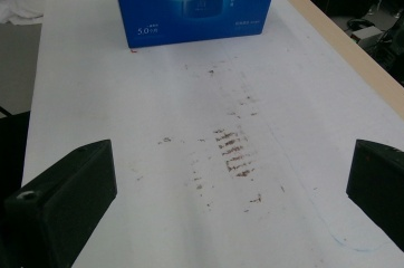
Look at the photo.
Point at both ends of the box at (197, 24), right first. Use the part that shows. (269, 19) and (124, 29)
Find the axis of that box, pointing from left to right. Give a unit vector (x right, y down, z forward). (0.96, -0.18, 0.22)
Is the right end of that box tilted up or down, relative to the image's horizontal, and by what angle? 4° up.
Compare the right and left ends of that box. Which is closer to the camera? Left.
